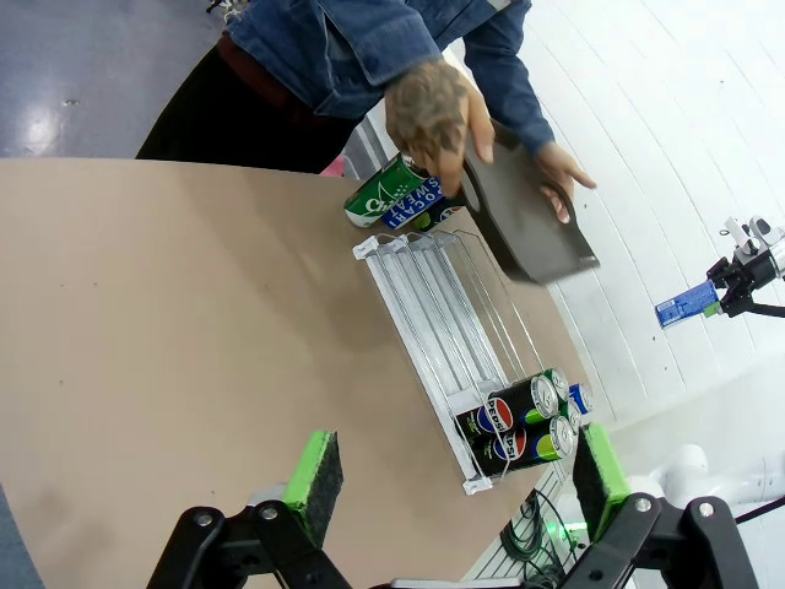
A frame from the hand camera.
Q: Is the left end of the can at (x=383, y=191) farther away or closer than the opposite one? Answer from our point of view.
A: Farther away
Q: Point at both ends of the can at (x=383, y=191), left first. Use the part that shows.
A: (x=350, y=220) and (x=416, y=162)
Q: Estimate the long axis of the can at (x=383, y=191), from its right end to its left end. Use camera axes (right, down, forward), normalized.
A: x=-0.64, y=0.42, z=0.64
